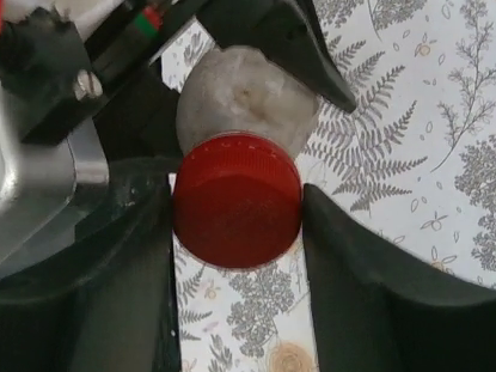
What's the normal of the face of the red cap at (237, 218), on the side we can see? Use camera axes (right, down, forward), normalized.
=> [-0.02, 0.48, -0.88]
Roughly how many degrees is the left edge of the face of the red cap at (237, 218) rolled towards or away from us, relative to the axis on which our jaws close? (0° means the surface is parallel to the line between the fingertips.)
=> 1° away from us
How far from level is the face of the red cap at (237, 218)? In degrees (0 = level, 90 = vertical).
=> 36°
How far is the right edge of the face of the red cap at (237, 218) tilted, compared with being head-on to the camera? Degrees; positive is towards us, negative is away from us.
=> 3
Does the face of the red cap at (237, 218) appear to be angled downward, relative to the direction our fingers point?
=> no
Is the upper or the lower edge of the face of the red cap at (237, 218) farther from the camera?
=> the lower edge
